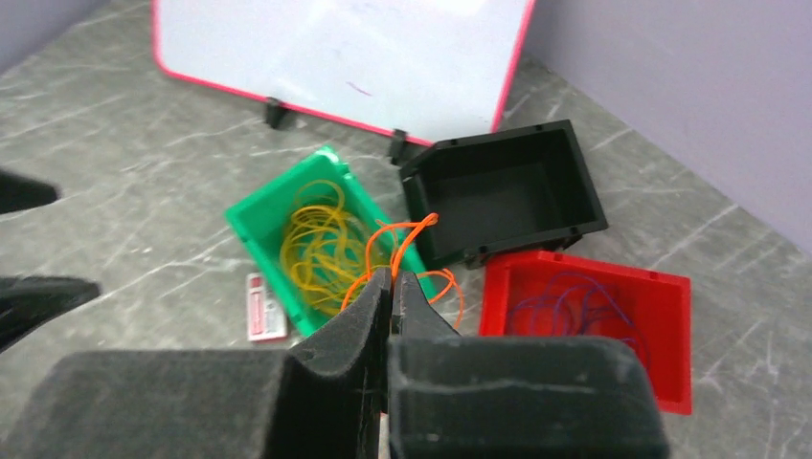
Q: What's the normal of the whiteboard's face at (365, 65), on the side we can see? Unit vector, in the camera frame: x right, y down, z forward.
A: x=-0.26, y=0.33, z=-0.91
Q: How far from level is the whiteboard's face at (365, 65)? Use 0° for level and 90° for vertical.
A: 39 degrees.
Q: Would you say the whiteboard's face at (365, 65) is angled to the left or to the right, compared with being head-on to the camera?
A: Left.
